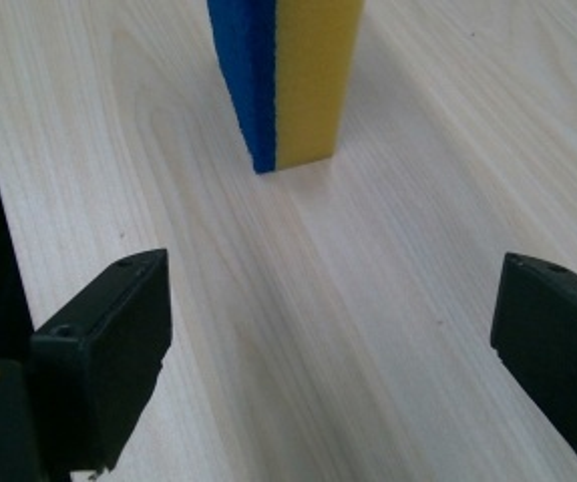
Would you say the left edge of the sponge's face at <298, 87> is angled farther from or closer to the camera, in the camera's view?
closer
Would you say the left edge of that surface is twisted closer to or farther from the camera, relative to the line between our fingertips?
closer
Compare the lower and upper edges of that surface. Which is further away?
lower
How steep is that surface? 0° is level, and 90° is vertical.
89 deg
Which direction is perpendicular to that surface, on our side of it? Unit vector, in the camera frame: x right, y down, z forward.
(0.28, 0.89, -0.36)
